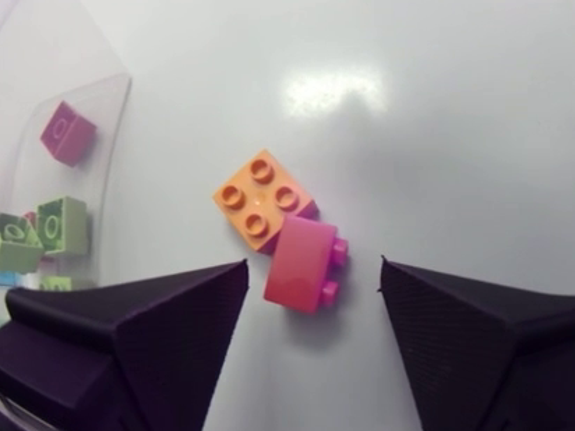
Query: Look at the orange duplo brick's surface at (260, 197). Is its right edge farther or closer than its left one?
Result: Closer.
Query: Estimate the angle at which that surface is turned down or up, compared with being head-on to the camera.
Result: Up by 14 degrees.
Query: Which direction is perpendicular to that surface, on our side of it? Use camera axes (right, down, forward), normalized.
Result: x=-0.21, y=-0.17, z=-0.96
